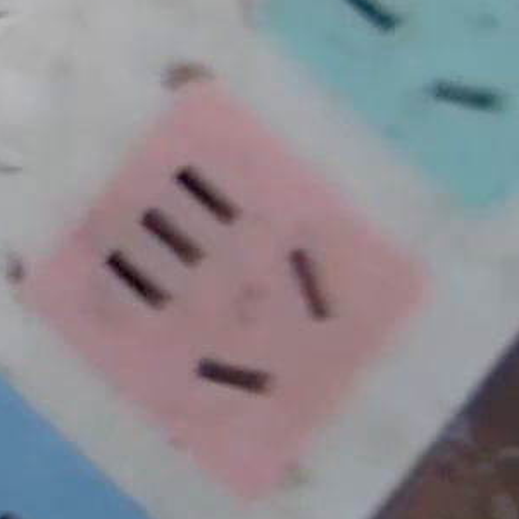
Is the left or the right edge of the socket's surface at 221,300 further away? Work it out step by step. Normal (right, down, forward): [0.62, 0.03, -0.78]
Result: right
